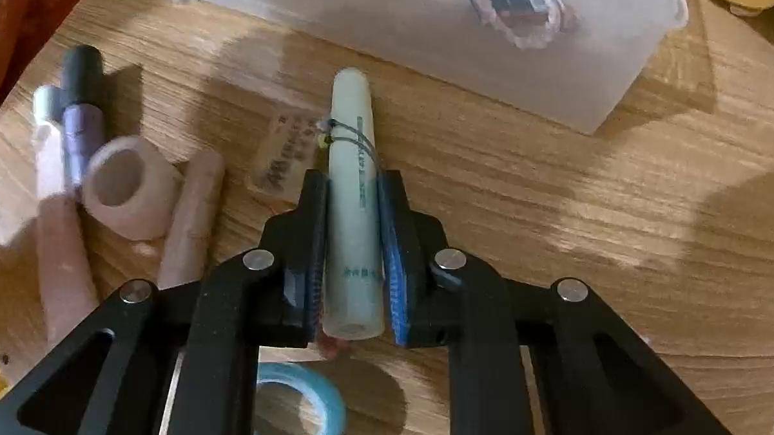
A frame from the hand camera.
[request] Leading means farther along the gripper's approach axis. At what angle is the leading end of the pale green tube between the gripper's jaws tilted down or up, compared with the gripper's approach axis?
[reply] Up by 22°
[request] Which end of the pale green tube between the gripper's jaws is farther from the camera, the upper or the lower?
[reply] The upper end
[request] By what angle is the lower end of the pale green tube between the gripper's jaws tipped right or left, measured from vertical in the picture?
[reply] Right by 1°
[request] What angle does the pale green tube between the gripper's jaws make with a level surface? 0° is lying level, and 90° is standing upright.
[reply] 14°
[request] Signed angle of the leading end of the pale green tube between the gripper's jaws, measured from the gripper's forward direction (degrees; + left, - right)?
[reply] 0
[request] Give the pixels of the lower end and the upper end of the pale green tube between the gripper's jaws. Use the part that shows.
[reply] (354, 340) and (351, 69)
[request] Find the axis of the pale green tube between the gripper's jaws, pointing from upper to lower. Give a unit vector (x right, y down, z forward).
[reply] x=0.07, y=0.83, z=-0.56
